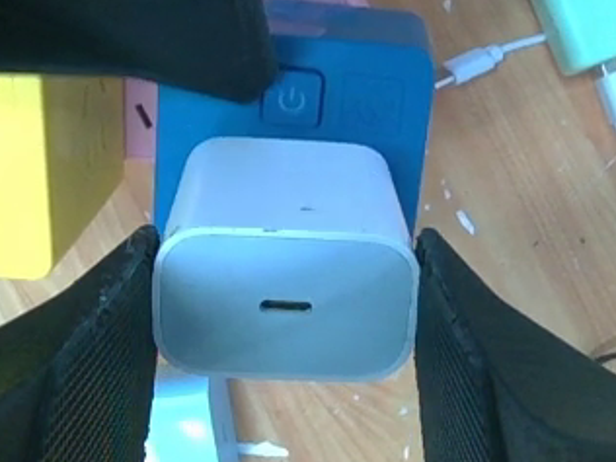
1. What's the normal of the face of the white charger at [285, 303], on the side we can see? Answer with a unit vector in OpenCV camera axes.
(0.00, 0.43, -0.90)
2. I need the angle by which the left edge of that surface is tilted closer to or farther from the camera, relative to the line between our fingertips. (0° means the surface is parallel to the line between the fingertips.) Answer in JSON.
{"direction": "closer", "degrees": 1}
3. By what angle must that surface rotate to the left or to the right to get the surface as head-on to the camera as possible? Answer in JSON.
{"turn": "right", "degrees": 1}
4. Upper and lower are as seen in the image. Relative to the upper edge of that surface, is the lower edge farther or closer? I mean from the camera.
Farther
